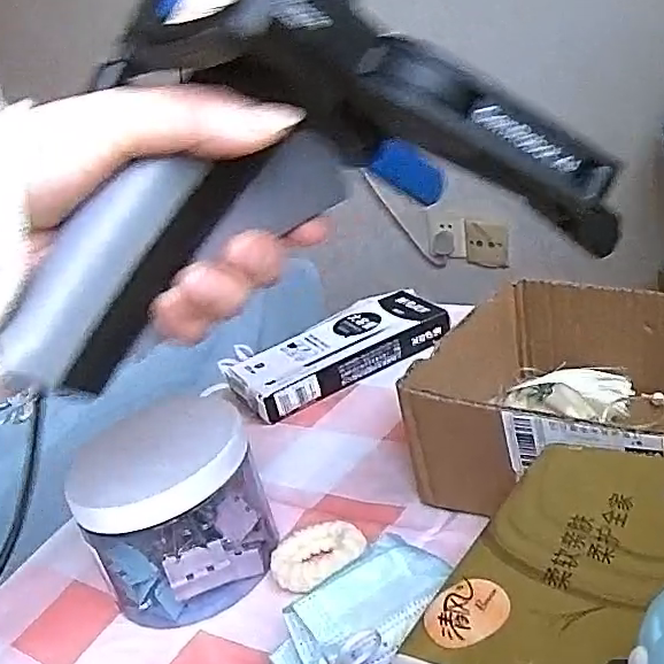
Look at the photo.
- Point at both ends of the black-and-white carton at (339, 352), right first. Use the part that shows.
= (445, 305) and (234, 403)
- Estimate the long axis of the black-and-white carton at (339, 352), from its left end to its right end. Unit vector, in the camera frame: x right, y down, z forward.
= (0.86, -0.35, 0.37)
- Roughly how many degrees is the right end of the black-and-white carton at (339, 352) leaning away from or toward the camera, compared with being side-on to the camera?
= 22° away
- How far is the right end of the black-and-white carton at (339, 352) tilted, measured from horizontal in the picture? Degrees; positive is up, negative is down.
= 25
